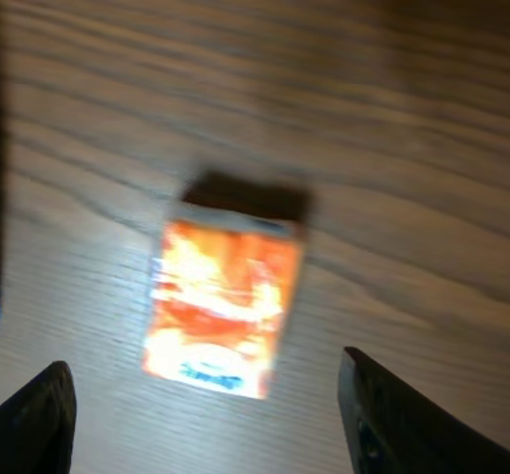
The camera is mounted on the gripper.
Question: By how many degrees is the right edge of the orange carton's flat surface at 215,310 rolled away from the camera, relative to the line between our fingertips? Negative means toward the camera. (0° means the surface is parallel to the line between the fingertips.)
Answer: -9

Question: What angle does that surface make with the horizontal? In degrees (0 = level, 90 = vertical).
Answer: 2°.

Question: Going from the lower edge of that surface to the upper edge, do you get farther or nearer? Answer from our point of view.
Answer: Nearer.

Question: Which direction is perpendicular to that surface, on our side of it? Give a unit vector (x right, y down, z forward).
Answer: (-0.03, 0.31, -0.95)

